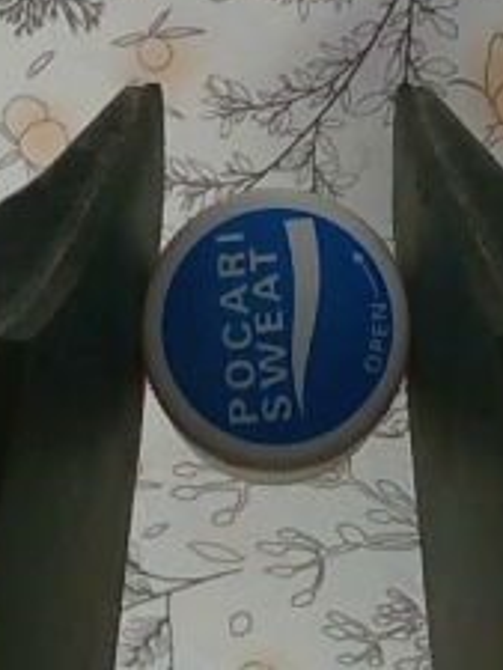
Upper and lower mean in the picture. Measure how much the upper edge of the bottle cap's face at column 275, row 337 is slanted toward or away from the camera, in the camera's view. 4° toward the camera
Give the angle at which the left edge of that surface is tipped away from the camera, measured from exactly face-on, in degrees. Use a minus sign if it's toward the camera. -2
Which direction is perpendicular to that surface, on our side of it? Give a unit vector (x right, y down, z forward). x=0.01, y=0.06, z=-1.00
